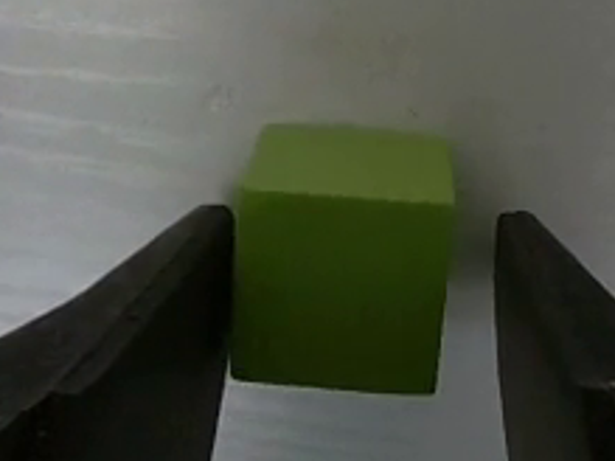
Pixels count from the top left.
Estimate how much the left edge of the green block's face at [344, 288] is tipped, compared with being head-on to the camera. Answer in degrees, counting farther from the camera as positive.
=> 5
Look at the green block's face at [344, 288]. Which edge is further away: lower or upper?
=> the lower edge
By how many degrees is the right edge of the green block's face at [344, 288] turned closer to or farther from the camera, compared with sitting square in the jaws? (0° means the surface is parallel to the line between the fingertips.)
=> 1 degree closer to the camera
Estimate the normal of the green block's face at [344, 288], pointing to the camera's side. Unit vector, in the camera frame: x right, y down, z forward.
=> (-0.11, 0.41, -0.90)
